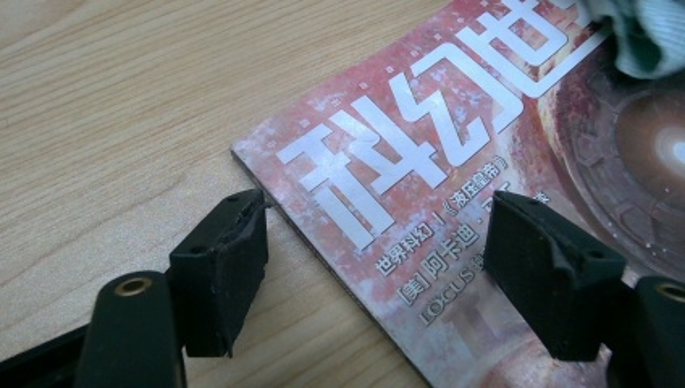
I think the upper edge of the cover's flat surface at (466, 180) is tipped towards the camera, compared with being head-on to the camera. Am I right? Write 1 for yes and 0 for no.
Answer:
0
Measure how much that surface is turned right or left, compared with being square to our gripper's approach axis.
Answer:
right by 5°
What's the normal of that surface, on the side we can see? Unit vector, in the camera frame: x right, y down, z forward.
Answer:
x=0.06, y=-0.38, z=-0.92
